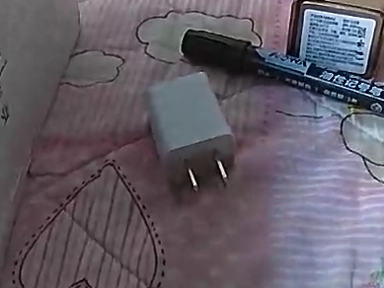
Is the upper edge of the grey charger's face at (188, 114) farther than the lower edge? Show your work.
Normal (right, down, forward): x=-0.04, y=-0.68, z=-0.73
Result: Yes.

